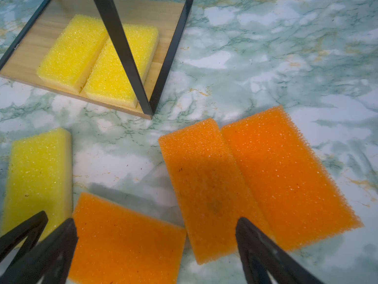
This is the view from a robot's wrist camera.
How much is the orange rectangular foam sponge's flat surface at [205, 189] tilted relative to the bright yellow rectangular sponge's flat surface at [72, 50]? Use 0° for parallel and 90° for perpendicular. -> 0°.
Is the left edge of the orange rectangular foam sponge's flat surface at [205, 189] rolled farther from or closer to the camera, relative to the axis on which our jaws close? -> Farther from the camera.
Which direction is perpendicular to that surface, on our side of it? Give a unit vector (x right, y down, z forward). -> [0.04, -0.31, -0.95]
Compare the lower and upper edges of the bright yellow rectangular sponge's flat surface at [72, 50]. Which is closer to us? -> The lower edge.
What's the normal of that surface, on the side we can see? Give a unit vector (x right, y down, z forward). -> [0.04, -0.31, -0.95]
